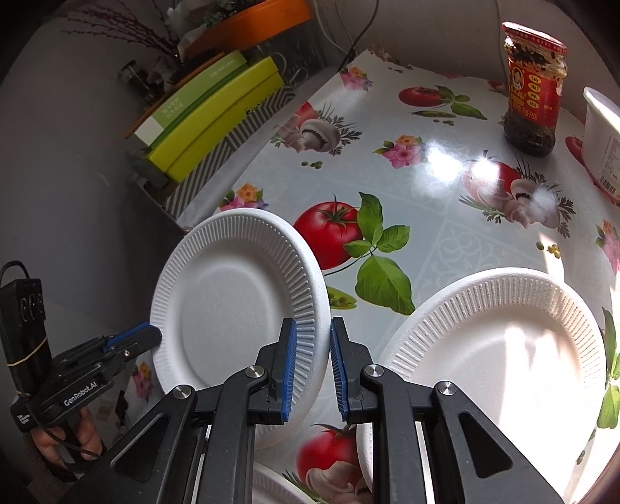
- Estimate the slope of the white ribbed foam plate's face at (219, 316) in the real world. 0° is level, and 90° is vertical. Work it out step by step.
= Normal (right, down, forward): x=-0.41, y=-0.35, z=-0.85
Up: x=-0.40, y=-0.47, z=-0.79
Result: 8°.
